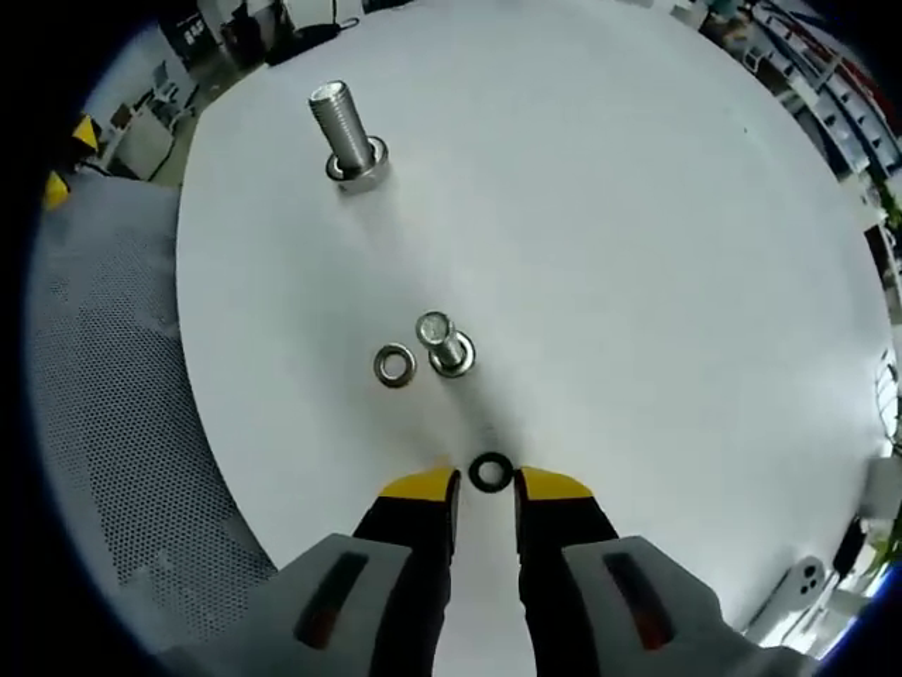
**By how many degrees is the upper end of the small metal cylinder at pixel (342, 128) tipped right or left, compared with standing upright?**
Left by 2 degrees

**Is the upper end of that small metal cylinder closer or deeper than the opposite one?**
Closer

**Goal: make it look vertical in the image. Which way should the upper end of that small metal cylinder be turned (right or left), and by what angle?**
Turn it right by 27 degrees

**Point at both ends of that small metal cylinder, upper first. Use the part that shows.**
(321, 86) and (364, 171)

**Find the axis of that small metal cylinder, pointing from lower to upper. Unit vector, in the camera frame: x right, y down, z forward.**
[-0.11, -0.18, -0.98]

